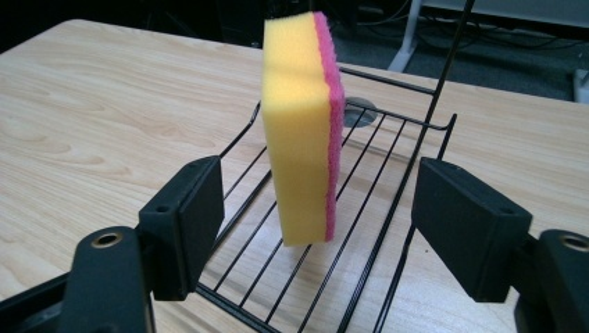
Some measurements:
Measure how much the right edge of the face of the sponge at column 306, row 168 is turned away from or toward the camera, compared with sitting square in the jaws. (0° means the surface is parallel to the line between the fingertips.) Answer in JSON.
{"direction": "away", "degrees": 2}
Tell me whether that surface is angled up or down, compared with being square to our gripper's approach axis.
down
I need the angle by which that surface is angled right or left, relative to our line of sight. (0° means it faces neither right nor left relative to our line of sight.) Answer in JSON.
{"direction": "right", "degrees": 6}
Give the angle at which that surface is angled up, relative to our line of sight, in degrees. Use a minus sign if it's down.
-49
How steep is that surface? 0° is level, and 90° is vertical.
89 degrees
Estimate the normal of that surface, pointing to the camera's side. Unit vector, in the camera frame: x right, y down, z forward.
[0.04, 0.75, -0.66]
